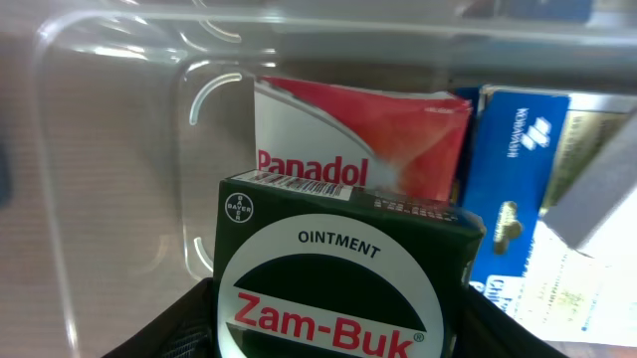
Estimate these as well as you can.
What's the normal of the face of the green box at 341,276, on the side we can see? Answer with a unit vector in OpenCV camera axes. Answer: [-0.16, 0.11, -0.98]
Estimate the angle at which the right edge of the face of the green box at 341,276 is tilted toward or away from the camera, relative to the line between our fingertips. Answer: Toward by 9°.
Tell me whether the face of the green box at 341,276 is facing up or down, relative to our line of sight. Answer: Down.
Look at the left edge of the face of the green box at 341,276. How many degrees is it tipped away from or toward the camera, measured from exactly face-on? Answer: Away by 6°.
